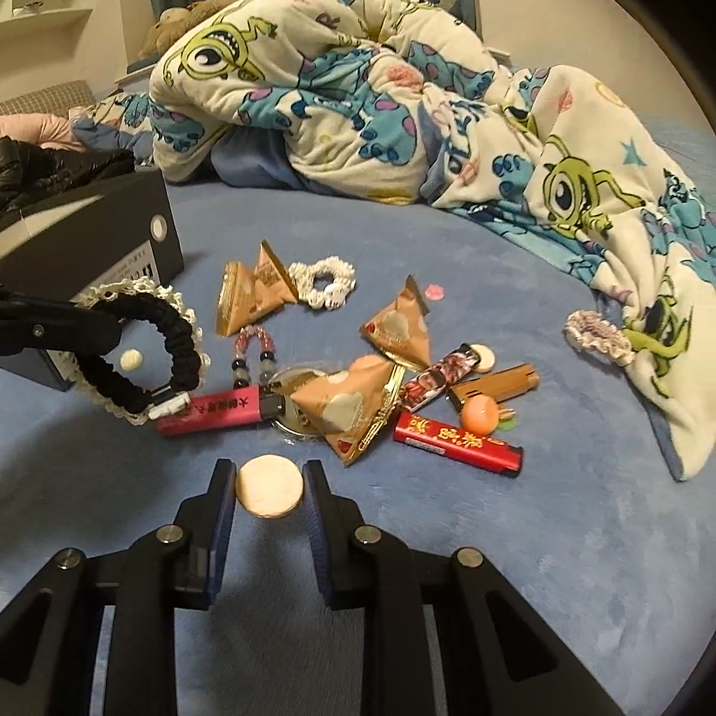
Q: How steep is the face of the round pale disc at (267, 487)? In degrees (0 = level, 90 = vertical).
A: 0 degrees
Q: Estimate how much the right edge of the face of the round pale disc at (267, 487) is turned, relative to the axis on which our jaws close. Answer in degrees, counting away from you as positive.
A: -7
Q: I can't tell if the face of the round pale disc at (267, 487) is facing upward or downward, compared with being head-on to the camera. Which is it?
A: up
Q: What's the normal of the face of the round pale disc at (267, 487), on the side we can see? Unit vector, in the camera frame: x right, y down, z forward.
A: (0.07, -0.74, -0.67)
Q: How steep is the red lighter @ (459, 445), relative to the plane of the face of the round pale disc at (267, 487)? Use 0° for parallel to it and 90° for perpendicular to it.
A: 3 degrees
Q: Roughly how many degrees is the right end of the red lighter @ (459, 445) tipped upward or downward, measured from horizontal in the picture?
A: down by 18 degrees
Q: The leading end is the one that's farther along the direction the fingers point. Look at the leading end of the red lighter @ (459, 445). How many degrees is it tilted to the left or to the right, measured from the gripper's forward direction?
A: left by 57 degrees
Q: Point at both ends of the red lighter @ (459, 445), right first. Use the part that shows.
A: (522, 465) and (396, 425)
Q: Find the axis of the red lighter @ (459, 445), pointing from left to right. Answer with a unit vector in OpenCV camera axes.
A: (0.94, 0.24, -0.26)
